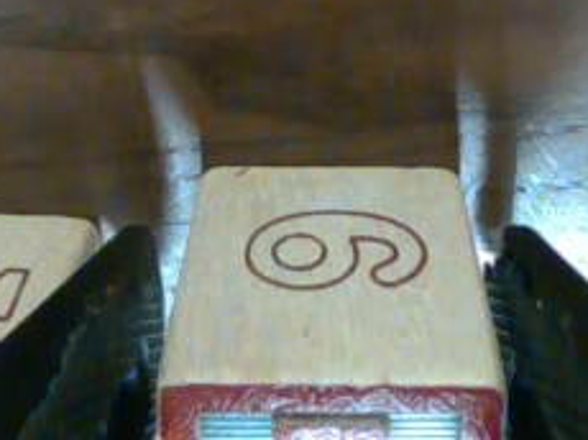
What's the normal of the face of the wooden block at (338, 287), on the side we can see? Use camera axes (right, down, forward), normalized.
(-0.01, -0.78, -0.63)
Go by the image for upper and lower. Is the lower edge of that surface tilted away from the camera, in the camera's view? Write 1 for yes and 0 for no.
0
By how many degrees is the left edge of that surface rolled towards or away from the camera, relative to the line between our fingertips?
0°
